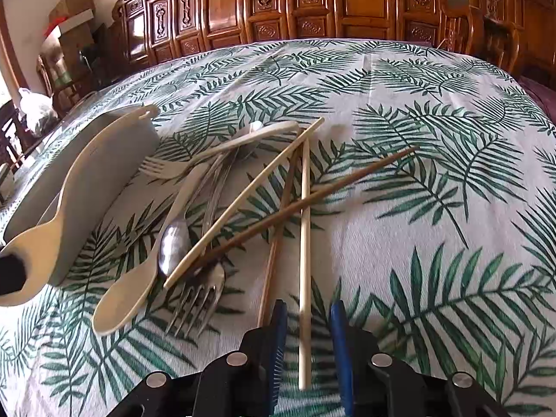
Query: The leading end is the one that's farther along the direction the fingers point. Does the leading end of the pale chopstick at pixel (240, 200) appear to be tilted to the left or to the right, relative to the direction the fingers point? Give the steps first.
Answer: Ends: upper (323, 117); lower (165, 289)
Axis, lower to upper (right, down, forward): x=0.53, y=-0.66, z=0.53
Fingers: x=0.11, y=-0.12, z=0.99
Result: right
